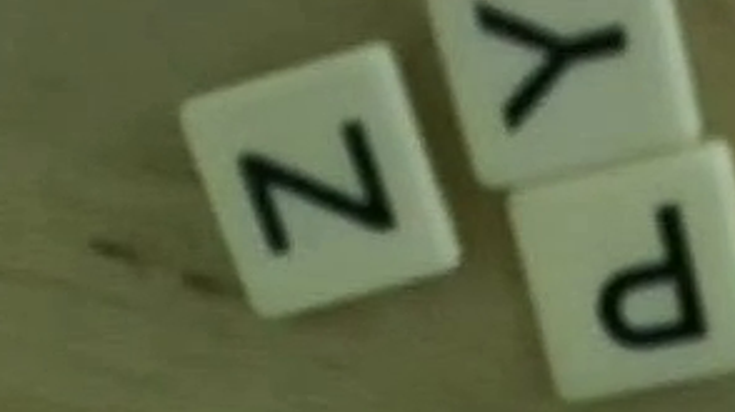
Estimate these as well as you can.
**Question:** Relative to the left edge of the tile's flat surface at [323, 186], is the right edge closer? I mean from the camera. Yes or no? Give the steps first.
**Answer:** Normal (right, down, forward): (-0.26, 0.18, -0.95)
Result: yes

